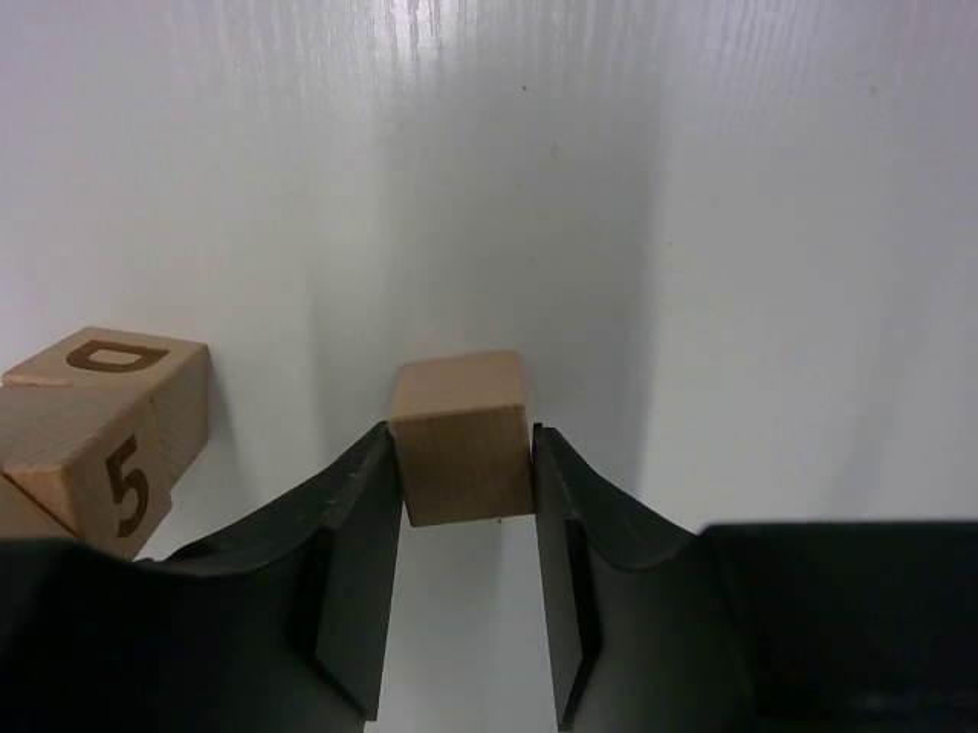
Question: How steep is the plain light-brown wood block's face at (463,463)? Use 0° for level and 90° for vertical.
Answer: 2 deg

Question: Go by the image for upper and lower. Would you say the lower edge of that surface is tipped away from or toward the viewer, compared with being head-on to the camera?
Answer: Away

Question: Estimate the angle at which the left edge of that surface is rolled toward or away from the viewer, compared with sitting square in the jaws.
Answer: 0 deg

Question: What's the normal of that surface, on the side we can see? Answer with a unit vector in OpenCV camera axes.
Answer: x=0.00, y=0.41, z=-0.91

